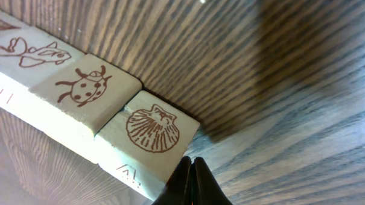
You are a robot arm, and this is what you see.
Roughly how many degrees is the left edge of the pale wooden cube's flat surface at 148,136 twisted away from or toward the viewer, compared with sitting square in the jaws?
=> 15 deg toward the viewer
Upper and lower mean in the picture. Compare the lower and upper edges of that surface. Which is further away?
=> the upper edge
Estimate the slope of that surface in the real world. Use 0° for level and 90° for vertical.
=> 83 deg
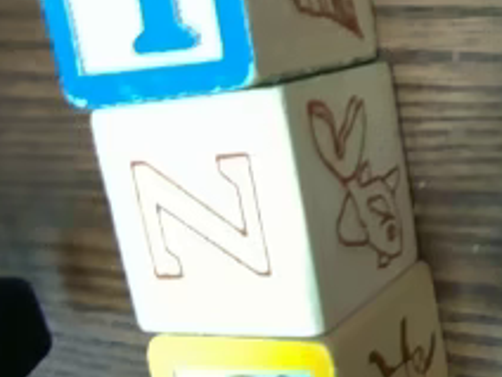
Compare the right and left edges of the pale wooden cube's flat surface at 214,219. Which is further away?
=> the left edge
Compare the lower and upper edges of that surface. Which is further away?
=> the lower edge
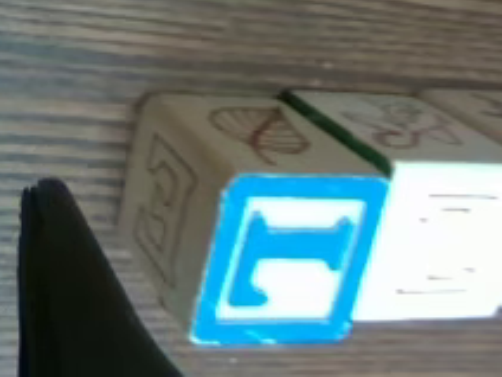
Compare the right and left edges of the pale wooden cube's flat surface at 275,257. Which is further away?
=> the right edge
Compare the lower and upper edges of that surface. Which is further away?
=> the lower edge
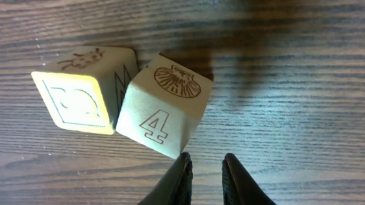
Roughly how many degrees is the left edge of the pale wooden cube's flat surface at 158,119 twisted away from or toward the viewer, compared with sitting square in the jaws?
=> 8 deg away from the viewer
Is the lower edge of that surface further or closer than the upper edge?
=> further
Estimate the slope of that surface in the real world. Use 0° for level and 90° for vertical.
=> 7 deg
